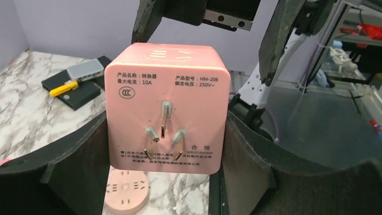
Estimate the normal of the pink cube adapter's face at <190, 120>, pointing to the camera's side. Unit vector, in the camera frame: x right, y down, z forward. x=0.02, y=0.34, z=-0.94
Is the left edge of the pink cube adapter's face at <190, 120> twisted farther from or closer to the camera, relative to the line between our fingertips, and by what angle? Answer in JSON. {"direction": "farther", "degrees": 1}
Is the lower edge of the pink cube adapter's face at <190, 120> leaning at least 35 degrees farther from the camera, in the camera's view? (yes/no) no
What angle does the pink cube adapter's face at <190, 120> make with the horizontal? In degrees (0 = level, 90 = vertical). 65 degrees
